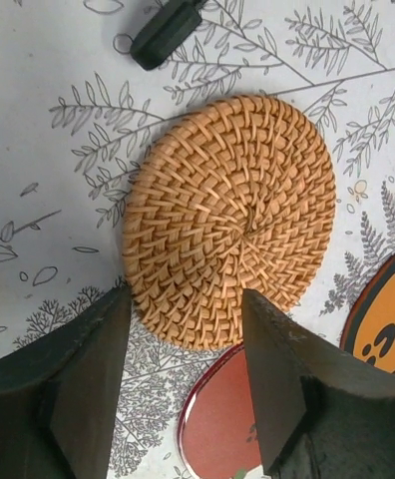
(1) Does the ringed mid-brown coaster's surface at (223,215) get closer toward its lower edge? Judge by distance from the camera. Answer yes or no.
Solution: No.
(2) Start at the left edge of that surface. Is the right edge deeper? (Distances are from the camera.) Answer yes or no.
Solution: Yes.
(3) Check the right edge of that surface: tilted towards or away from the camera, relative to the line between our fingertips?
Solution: Away from the camera.
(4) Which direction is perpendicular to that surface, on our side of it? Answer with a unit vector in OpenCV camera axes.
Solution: x=0.48, y=0.28, z=-0.83
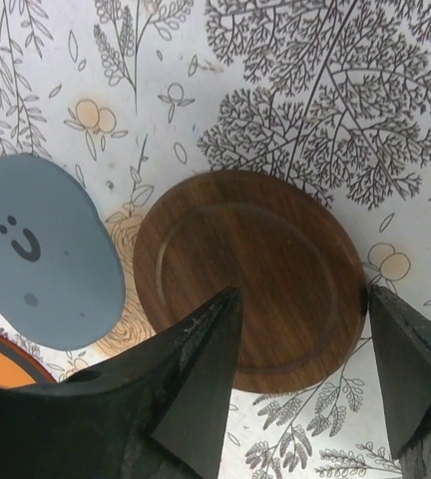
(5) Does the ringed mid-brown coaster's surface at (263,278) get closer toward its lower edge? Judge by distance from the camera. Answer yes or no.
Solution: No.
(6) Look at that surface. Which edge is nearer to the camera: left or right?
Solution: The right edge.
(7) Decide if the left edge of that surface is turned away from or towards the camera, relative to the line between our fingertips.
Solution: Away from the camera.
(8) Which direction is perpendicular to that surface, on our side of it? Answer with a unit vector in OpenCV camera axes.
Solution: x=-0.42, y=0.34, z=-0.84
